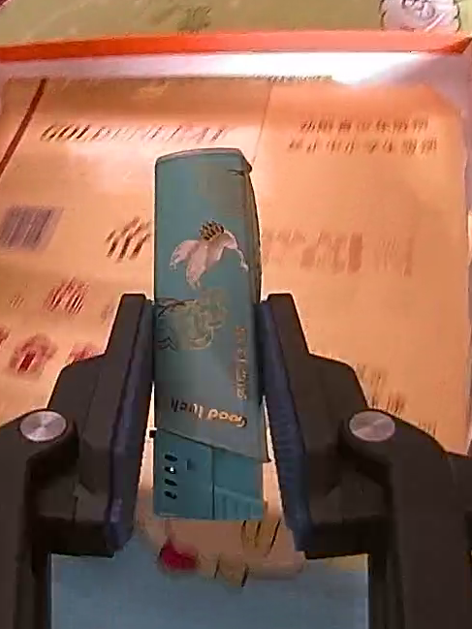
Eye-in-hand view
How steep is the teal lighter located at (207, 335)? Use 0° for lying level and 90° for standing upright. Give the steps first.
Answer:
Ends: upper (205, 148); lower (210, 520)
Axis, lower to upper (right, down, forward): (-0.03, -0.97, 0.25)
Up: (-0.18, -0.43, -0.89)
Result: 11 degrees
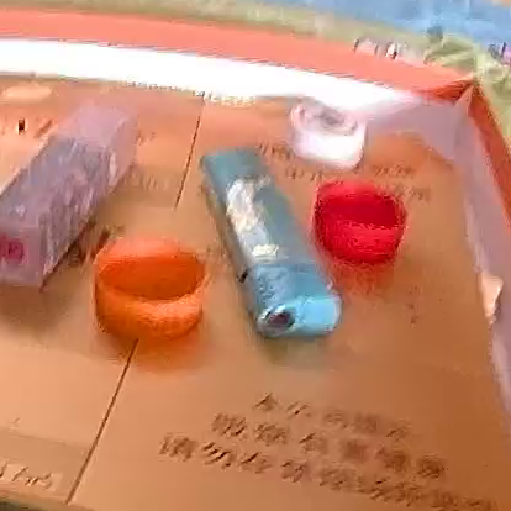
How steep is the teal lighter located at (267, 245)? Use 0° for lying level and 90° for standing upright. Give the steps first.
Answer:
Ends: upper (222, 147); lower (308, 345)
Axis, lower to upper (right, down, forward): (-0.25, -0.61, 0.75)
Up: (0.14, -0.79, -0.60)
Result: 0 degrees
